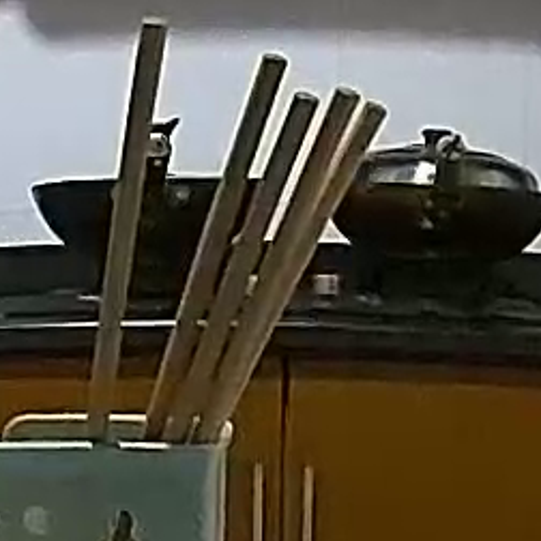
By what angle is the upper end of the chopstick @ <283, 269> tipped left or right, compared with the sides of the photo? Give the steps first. Ends: upper <365, 97>; lower <204, 445>
Result: 25° right.
